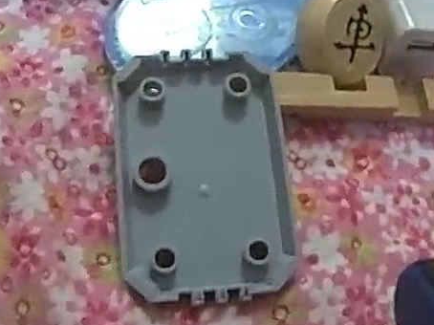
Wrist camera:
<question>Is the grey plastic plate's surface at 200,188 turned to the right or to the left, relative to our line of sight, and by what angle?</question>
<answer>Right by 8°.</answer>
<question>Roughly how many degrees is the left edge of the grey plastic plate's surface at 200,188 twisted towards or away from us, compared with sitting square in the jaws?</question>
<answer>Towards by 3°.</answer>
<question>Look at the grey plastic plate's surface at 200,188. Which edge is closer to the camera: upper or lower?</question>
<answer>Lower.</answer>
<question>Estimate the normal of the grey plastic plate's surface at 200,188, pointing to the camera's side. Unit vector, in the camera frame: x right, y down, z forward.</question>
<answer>[0.15, -0.32, -0.93]</answer>
